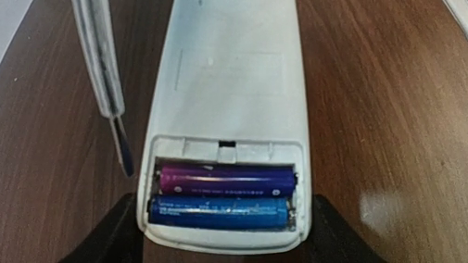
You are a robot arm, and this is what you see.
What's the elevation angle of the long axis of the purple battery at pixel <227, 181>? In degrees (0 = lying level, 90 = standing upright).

29 degrees

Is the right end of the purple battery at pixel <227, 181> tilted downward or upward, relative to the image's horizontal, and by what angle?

3 degrees downward

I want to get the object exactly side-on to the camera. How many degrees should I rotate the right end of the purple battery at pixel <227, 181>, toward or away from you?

Turn it 1 degree away from me

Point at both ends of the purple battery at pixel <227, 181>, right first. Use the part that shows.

<296, 183> and <159, 175>

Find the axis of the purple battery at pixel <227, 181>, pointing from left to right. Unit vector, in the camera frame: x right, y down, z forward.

x=1.00, y=0.05, z=-0.01

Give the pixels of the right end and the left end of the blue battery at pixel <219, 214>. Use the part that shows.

<288, 214> and <149, 209>

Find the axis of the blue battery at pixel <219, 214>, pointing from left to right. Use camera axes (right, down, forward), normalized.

x=1.00, y=0.02, z=0.01

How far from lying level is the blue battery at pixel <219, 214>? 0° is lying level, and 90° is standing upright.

29 degrees

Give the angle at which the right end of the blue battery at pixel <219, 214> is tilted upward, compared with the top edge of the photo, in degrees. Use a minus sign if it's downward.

-2

